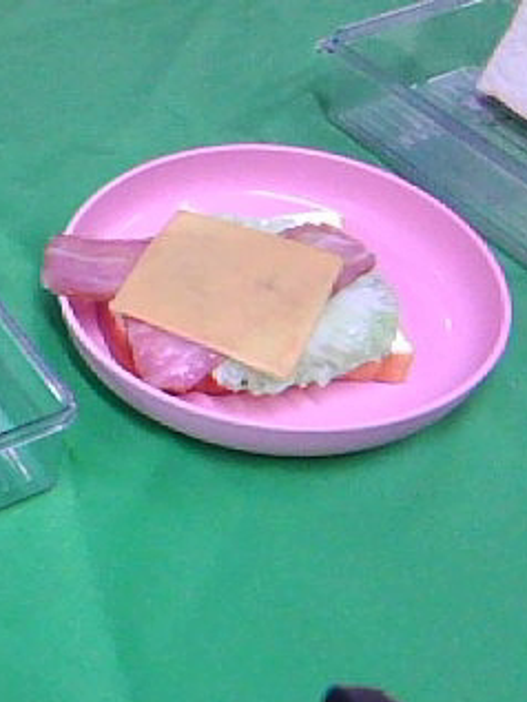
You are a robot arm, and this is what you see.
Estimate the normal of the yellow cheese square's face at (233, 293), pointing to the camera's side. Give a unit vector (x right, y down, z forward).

x=0.14, y=-0.58, z=-0.80

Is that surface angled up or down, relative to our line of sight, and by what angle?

Up by 39 degrees

